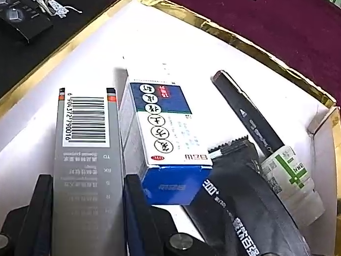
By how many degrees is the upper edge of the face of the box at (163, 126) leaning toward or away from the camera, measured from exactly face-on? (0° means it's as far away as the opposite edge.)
Away from the camera by 49 degrees.

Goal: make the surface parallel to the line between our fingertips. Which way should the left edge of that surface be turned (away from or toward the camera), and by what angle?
Turn it away from the camera by 5 degrees.

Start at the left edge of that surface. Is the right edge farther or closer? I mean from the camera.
Farther.

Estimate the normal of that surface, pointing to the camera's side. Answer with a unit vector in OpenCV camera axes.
[0.27, -0.73, -0.63]

